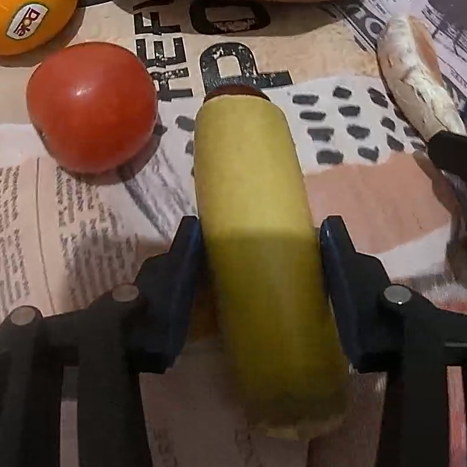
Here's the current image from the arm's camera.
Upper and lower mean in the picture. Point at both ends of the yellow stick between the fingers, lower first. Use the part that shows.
x=300, y=440 and x=229, y=85
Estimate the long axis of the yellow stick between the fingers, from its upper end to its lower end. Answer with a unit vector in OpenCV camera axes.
[0.16, 0.97, -0.21]
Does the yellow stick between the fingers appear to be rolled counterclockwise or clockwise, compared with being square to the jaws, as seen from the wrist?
Counterclockwise.
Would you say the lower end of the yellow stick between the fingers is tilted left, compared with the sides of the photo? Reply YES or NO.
NO
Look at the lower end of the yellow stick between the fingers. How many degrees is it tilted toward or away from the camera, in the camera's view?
Toward the camera by 8 degrees.
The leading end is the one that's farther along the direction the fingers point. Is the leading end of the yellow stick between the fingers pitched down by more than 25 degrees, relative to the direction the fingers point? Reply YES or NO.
NO
